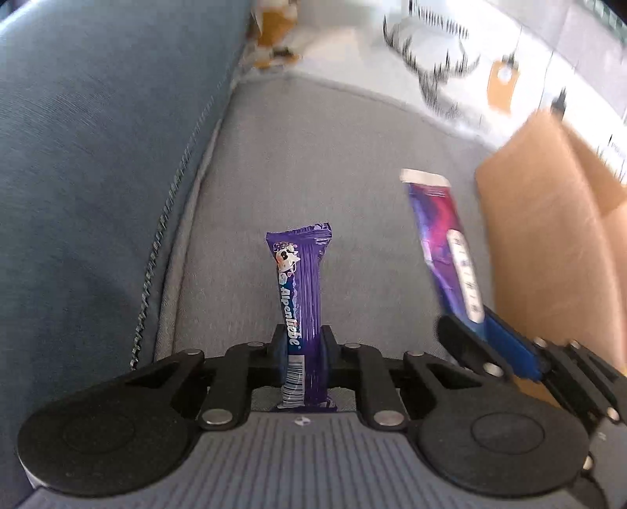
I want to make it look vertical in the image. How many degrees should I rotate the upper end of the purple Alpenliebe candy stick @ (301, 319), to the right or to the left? turn it 3 degrees right
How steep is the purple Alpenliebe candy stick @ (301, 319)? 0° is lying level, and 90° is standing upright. 4 degrees
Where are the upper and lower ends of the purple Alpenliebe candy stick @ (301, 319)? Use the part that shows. (296, 223) and (307, 413)
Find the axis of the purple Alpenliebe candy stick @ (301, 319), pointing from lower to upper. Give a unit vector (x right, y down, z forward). (-0.07, -0.96, 0.28)
